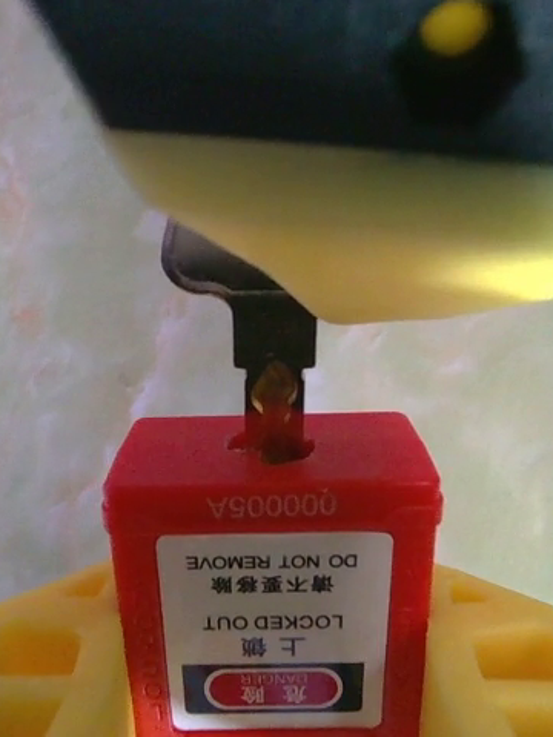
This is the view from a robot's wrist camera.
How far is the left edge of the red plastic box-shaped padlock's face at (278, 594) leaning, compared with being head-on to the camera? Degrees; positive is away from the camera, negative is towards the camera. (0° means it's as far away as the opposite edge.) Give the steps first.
Normal (right, down, forward): x=0.02, y=0.30, z=-0.95
Result: -2
